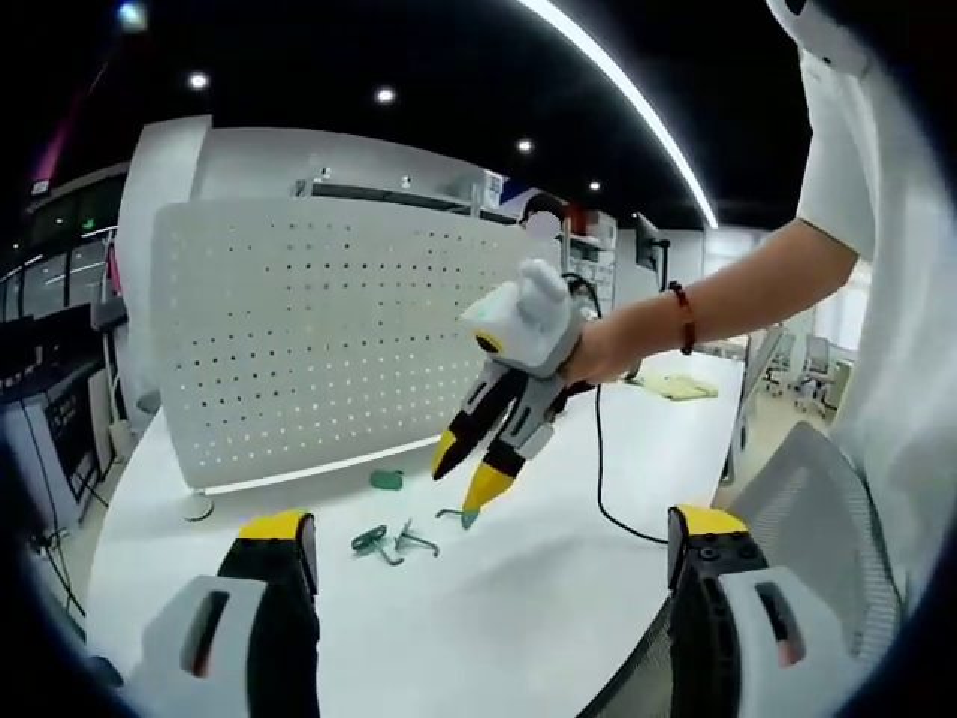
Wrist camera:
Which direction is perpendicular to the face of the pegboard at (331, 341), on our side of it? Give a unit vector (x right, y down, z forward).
(0.64, 0.19, -0.75)
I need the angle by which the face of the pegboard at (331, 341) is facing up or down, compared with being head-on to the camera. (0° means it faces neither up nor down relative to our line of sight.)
8 degrees down.
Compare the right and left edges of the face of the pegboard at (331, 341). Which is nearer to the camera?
Left.
